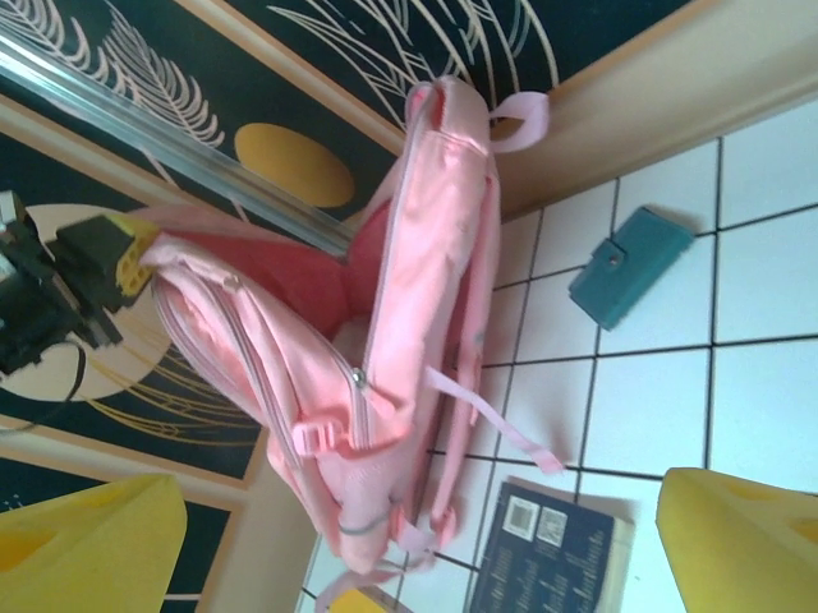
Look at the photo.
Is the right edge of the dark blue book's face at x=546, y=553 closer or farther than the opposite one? Closer.
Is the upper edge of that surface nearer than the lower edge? No.
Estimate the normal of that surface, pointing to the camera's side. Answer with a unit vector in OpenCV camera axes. (-0.82, -0.39, -0.41)
